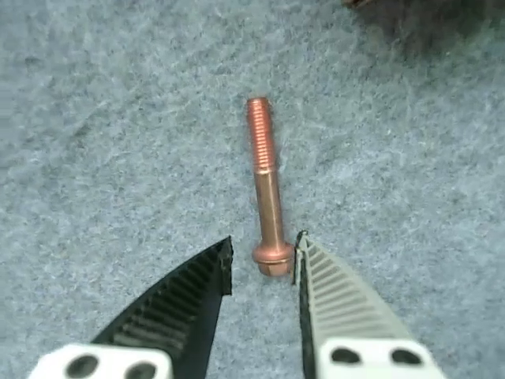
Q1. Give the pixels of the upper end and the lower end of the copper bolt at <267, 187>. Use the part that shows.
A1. <257, 97> and <277, 276>

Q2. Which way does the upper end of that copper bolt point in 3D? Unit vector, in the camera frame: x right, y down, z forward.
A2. x=-0.12, y=-0.97, z=-0.20

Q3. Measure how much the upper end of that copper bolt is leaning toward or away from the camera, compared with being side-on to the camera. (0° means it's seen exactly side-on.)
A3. 12 deg toward

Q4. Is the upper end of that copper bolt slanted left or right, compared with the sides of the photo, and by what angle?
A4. 7 deg left

